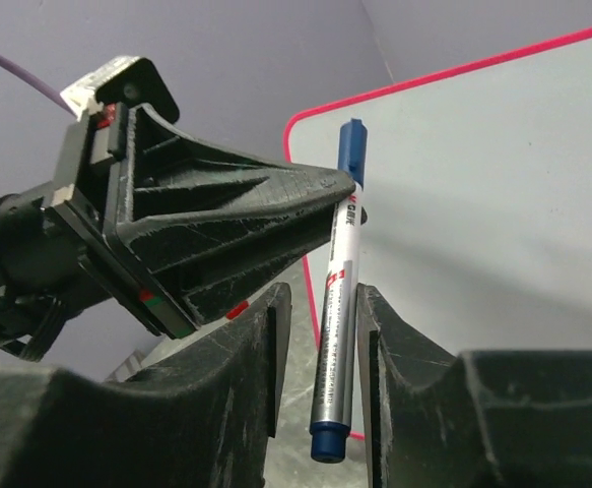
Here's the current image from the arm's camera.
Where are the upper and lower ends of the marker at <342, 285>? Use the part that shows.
<357, 119> and <326, 462>
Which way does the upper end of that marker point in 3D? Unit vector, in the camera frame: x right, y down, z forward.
(0.14, -0.76, 0.64)
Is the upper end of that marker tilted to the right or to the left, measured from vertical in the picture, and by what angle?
5 degrees to the right
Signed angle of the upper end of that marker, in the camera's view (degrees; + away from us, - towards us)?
41
